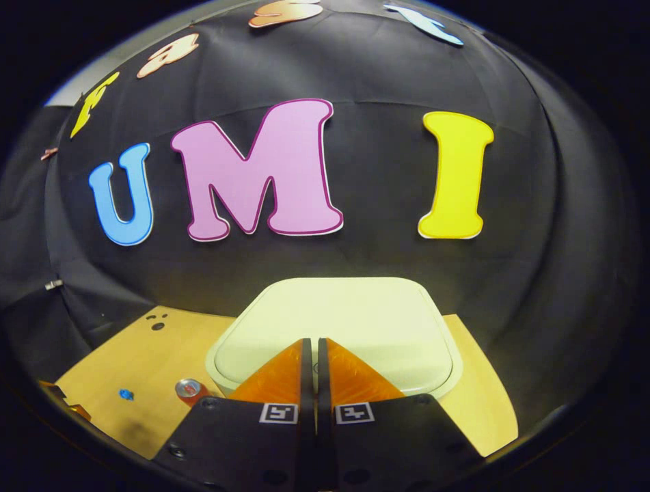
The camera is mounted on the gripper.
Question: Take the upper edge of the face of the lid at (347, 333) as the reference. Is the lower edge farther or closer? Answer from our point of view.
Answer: closer

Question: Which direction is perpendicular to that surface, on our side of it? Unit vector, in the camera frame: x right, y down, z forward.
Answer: [-0.04, -0.96, -0.28]

